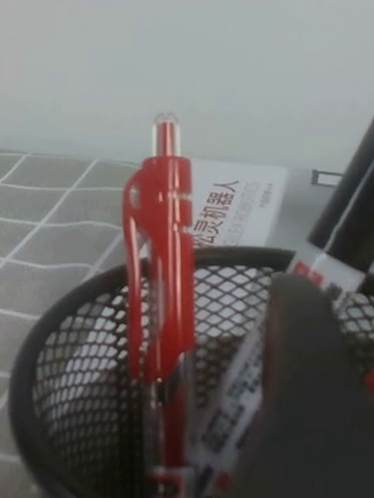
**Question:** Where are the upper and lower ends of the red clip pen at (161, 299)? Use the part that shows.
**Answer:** (155, 116) and (167, 497)

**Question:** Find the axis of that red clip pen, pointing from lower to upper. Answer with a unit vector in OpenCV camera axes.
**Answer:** (-0.03, -0.99, 0.10)

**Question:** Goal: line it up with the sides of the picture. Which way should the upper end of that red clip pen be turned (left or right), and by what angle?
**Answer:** turn it 2 degrees right

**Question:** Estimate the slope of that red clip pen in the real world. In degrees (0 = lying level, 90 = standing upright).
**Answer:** 55 degrees

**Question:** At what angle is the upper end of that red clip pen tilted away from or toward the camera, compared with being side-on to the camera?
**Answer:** 2 degrees away

